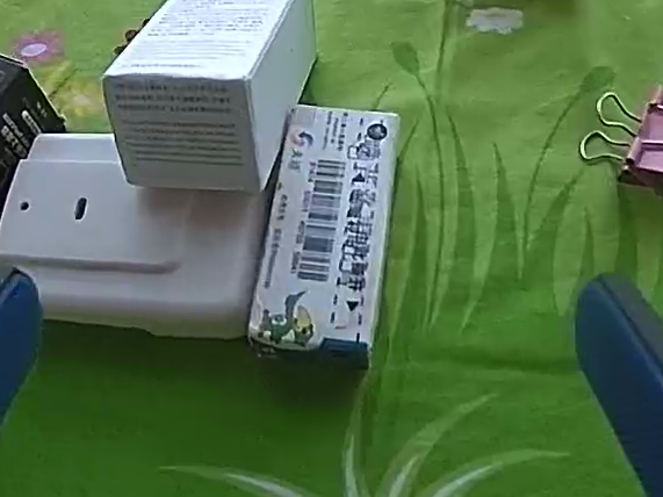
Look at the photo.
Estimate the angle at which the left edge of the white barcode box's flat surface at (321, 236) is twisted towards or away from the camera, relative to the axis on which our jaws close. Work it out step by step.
Normal (right, down, forward): x=-0.06, y=-0.38, z=-0.92
Line between the fingertips: x=1.00, y=0.00, z=0.03
Result: 5 degrees away
